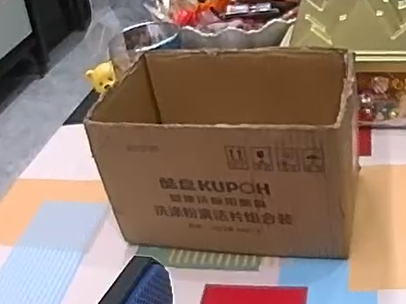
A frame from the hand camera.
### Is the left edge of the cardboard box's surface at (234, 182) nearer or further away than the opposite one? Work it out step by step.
Normal (right, down, forward): (-0.31, 0.58, -0.75)
Result: Further away

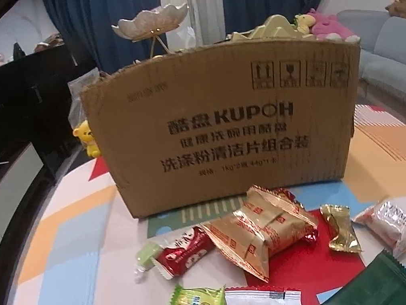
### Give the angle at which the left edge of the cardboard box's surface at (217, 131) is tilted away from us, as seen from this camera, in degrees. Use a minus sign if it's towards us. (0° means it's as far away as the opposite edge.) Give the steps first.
Normal (right, down, forward): (0.02, 0.46, -0.89)
Result: -4

